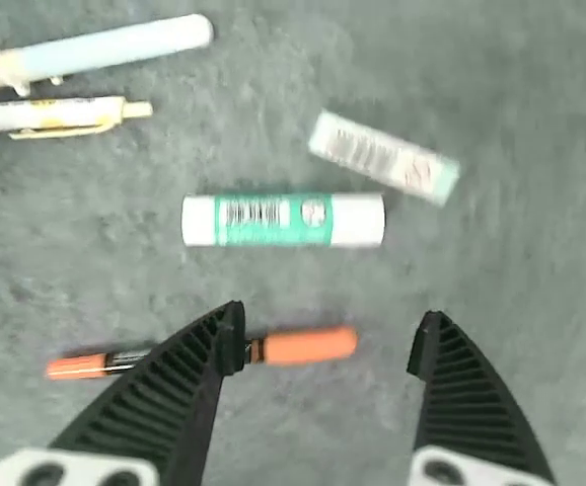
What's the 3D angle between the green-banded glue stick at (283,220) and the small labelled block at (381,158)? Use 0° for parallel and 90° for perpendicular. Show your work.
Ends: right (384,220); left (182,220)
Axis, left to right (right, down, forward): [1.00, 0.00, 0.08]
Other ends: right (454,185); left (312,131)
Other axis, left to right: [0.93, 0.32, 0.15]
Result: 20°
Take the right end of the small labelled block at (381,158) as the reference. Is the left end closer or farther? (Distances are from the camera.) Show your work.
Ends: left (312,131); right (454,185)
Axis, right to left (right, down, forward): [-0.93, -0.32, -0.15]
Result: closer
